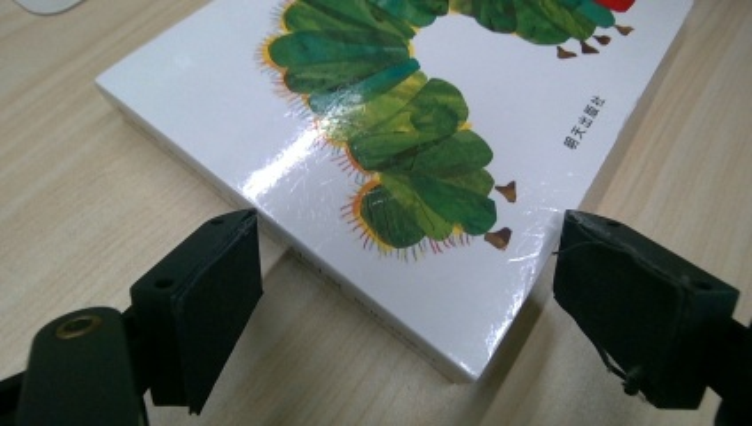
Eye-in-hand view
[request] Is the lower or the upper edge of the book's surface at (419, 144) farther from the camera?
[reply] upper
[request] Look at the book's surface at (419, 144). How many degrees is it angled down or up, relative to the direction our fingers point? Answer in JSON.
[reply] {"direction": "up", "degrees": 42}
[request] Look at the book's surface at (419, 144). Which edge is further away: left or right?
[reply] right
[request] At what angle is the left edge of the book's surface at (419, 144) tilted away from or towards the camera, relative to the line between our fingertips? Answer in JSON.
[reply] {"direction": "towards", "degrees": 5}
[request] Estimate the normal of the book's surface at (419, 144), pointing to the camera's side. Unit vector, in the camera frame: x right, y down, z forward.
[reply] (0.09, -0.42, -0.90)
